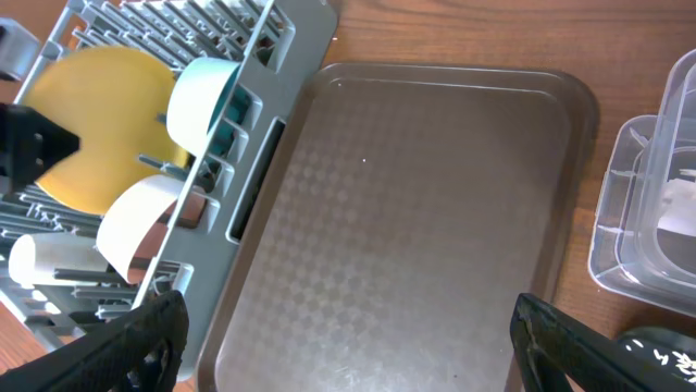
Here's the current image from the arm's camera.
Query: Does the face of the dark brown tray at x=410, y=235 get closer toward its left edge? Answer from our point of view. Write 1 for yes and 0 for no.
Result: 0
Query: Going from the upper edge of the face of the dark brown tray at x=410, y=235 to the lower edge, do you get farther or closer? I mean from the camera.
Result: Closer.
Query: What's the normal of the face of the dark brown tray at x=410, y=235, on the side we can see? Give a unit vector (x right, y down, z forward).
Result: [-0.41, -0.28, -0.87]
